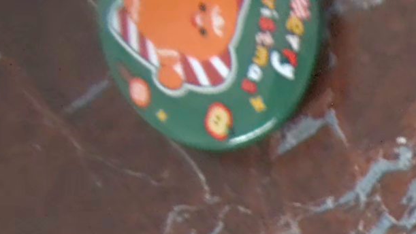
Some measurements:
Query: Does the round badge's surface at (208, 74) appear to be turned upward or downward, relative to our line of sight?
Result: up
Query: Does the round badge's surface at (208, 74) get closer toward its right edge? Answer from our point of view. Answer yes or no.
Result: yes
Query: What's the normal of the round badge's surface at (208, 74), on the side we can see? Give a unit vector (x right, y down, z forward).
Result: (-0.63, -0.26, -0.74)
